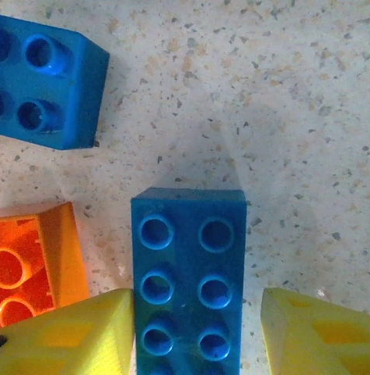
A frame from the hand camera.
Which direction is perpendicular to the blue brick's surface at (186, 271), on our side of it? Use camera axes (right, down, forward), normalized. [-0.09, 0.14, -0.99]
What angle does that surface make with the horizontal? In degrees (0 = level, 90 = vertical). 4°
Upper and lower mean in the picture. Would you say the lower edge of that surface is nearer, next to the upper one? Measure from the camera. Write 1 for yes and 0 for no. 0
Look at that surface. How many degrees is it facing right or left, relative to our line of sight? 5° left
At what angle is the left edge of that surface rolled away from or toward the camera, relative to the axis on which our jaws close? 3° away from the camera
